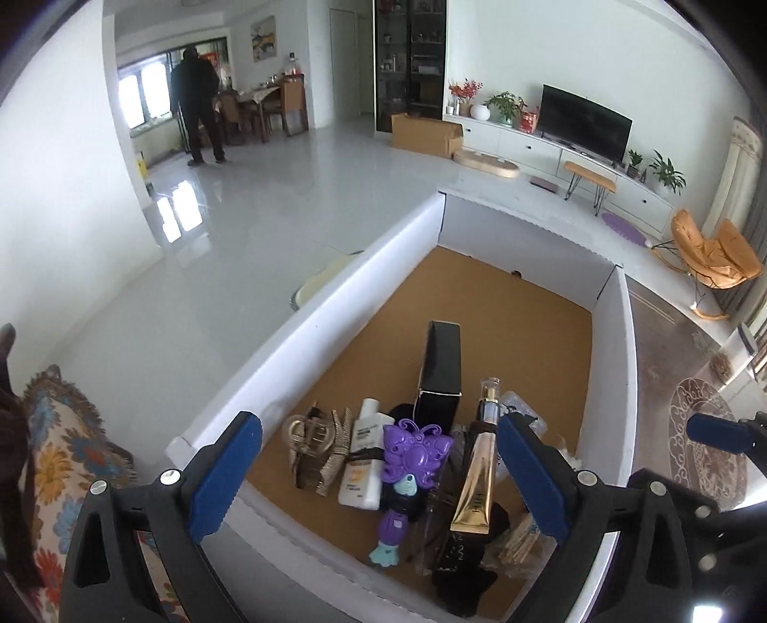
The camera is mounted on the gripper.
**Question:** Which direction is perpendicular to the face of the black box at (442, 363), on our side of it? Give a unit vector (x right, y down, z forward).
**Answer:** [0.04, -0.77, -0.64]

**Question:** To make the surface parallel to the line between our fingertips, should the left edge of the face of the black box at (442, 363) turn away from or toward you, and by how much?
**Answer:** Turn it away from me by 1 degree

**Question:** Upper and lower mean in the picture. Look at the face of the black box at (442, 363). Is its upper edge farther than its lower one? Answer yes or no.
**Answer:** Yes

